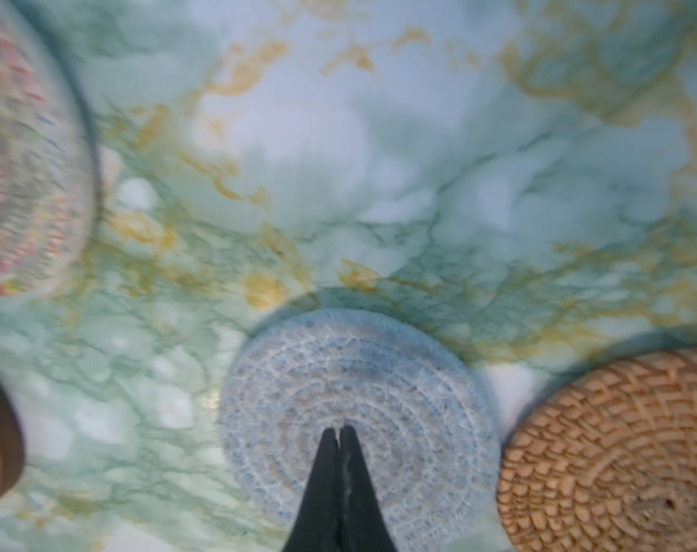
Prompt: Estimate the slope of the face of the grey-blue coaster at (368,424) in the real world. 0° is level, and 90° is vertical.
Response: 1 degree.

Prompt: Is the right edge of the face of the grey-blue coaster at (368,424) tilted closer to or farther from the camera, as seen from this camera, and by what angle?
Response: 1 degree closer to the camera.

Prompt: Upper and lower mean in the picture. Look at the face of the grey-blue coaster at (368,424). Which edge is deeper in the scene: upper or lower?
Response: The lower edge.

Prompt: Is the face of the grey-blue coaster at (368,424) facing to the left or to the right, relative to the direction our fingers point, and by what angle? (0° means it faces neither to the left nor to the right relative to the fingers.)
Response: 7 degrees to the left.

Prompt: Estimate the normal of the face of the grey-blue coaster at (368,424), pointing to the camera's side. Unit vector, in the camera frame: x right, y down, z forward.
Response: x=-0.05, y=0.28, z=-0.96

